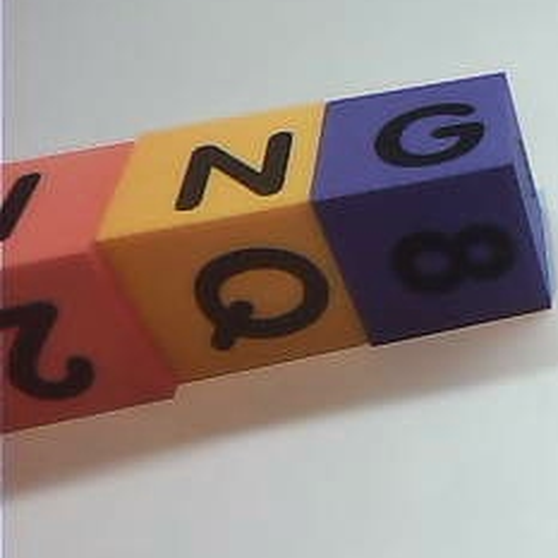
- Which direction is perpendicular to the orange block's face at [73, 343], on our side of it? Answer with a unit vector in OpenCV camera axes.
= x=-0.12, y=0.60, z=-0.79
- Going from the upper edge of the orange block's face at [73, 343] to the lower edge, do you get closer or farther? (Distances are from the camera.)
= farther
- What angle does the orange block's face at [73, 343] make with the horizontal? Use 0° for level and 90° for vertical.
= 89 deg
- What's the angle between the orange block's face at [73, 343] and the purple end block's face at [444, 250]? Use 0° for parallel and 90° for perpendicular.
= 1 deg
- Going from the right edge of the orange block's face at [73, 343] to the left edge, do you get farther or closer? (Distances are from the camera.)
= farther
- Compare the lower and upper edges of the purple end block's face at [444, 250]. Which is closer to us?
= the upper edge
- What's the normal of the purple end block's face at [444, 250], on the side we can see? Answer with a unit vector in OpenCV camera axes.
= x=-0.12, y=0.61, z=-0.78
